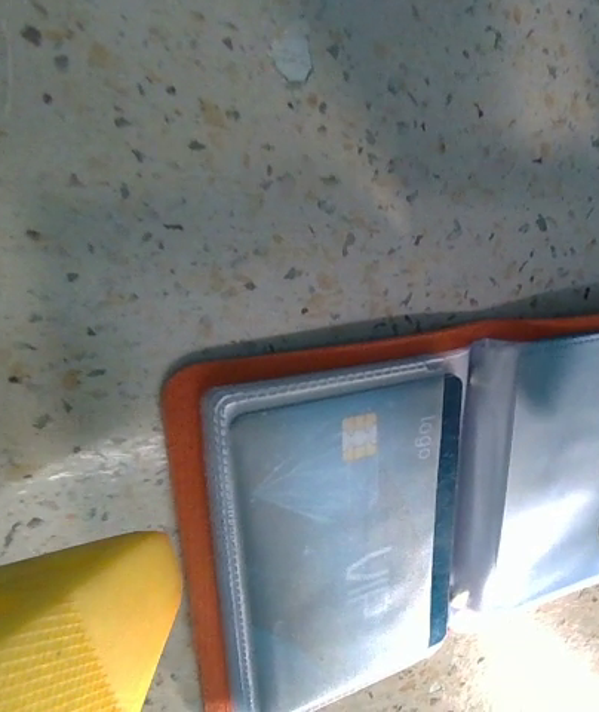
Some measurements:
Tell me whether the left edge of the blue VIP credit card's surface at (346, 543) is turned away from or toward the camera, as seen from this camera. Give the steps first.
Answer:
Normal (right, down, forward): x=0.31, y=0.34, z=-0.89
Result: toward
